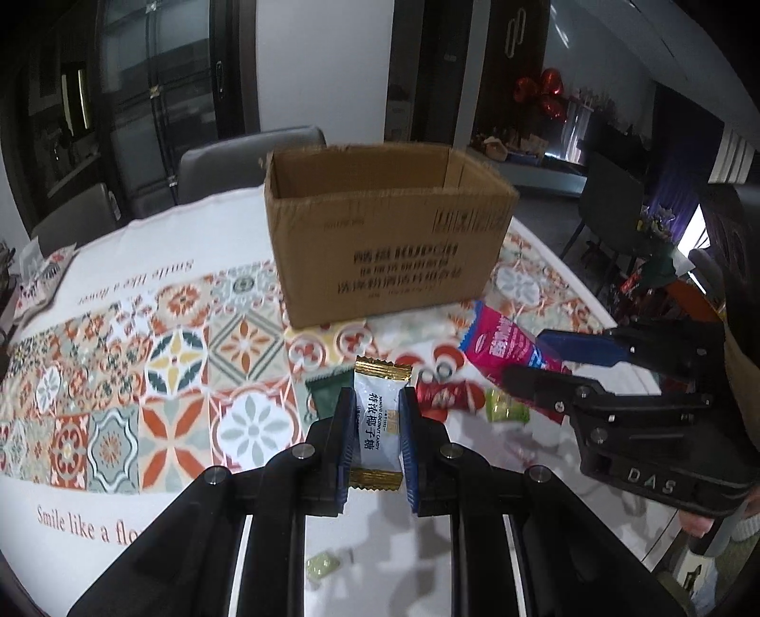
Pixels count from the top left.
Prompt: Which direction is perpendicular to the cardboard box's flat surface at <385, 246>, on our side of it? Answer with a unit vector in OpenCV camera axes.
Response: (0.27, 0.73, -0.62)

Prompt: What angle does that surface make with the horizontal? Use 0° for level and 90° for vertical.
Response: 89 degrees

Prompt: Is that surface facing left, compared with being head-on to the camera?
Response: No

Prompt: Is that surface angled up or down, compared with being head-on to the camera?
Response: Down

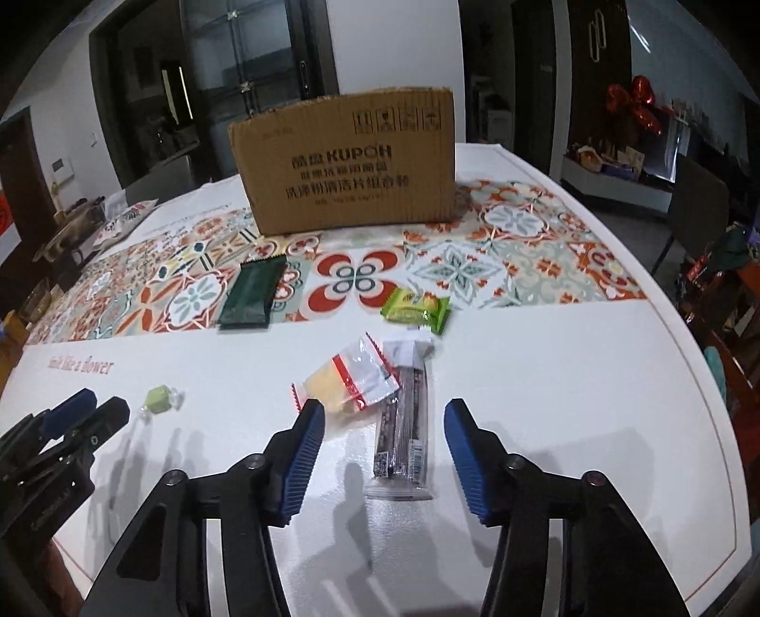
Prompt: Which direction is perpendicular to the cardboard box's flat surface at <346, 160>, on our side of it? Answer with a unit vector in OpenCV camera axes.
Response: (-0.06, 0.72, -0.69)

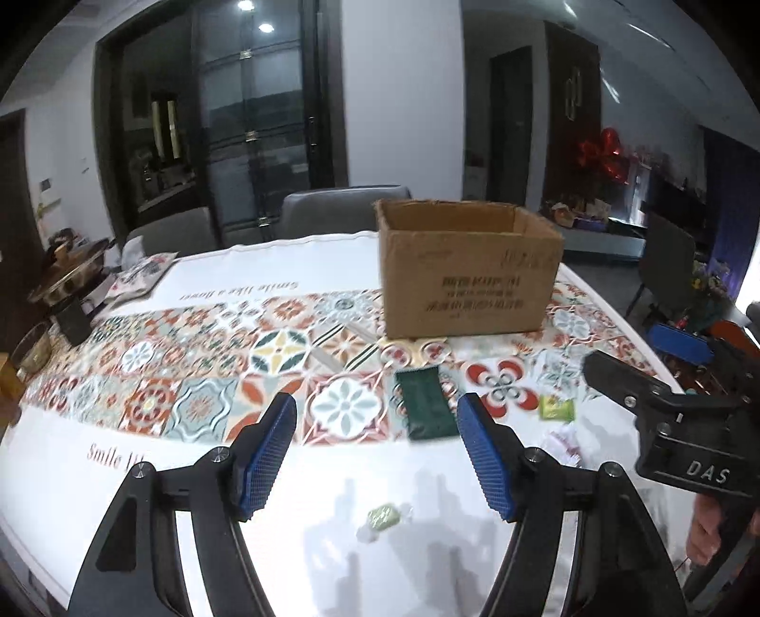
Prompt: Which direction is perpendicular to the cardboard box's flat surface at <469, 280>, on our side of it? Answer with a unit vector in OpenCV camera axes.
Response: (0.04, 0.59, -0.81)

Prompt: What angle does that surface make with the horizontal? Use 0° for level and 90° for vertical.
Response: 88 degrees

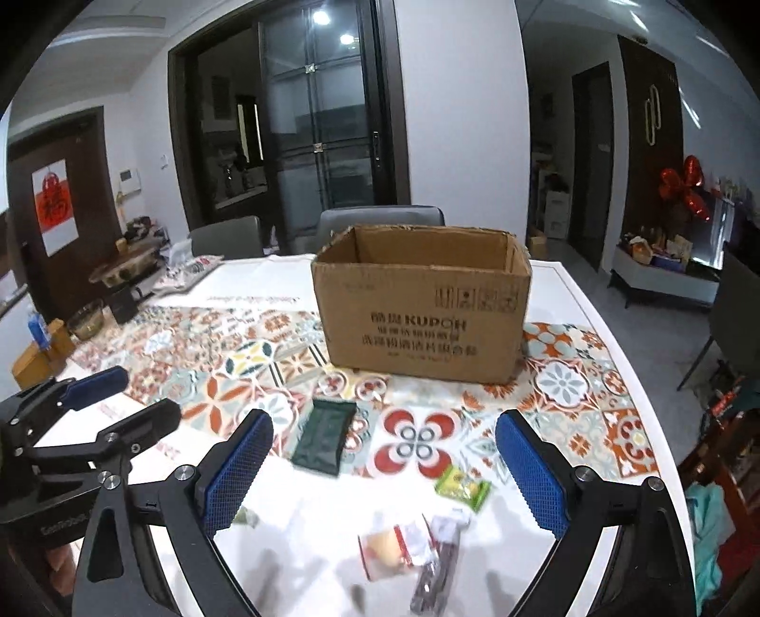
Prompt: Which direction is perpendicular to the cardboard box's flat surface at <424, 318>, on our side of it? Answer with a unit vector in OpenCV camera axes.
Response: (-0.27, 0.54, -0.80)

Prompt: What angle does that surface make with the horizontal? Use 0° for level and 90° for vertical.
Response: 89 degrees

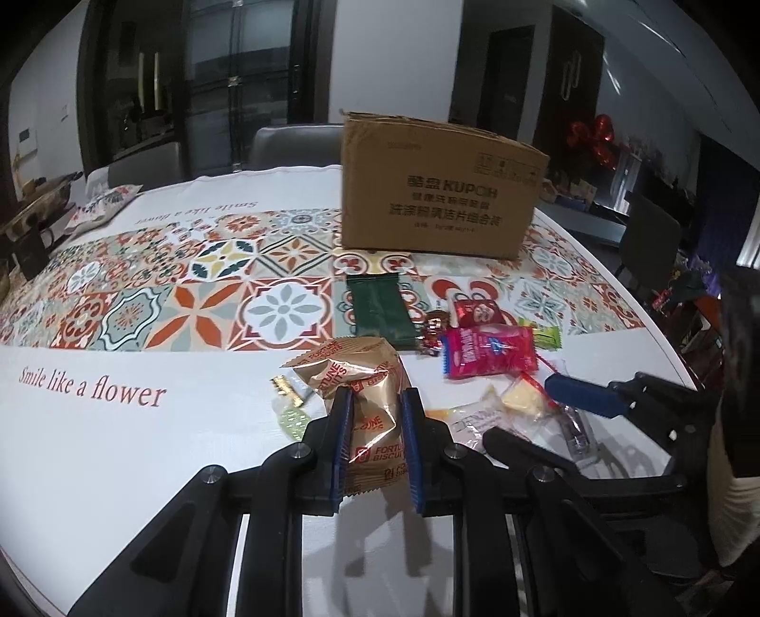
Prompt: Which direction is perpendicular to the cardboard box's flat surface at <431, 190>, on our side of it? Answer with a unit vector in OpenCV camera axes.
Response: (0.08, 0.68, -0.73)

